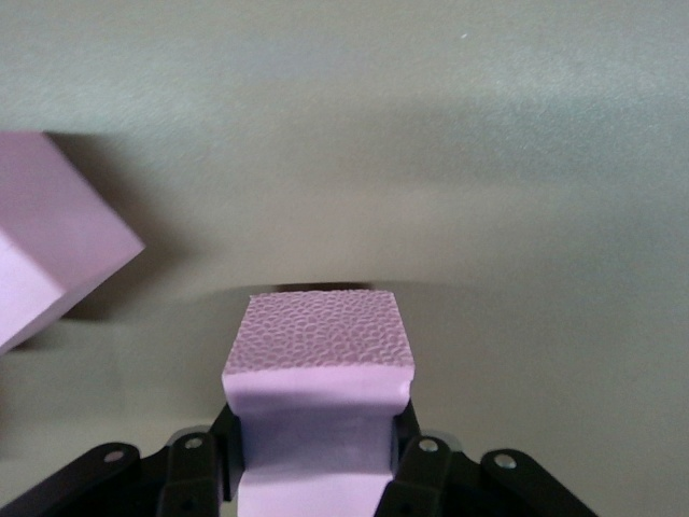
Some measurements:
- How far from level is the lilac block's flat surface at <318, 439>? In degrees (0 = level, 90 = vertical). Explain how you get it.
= Normal (right, down, forward): [0.03, 0.28, -0.96]
Up: [0.02, 0.29, -0.96]
Result: 1°
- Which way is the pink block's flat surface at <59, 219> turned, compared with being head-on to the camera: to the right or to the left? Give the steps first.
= Normal (right, down, forward): [0.82, -0.55, -0.15]
Result: right
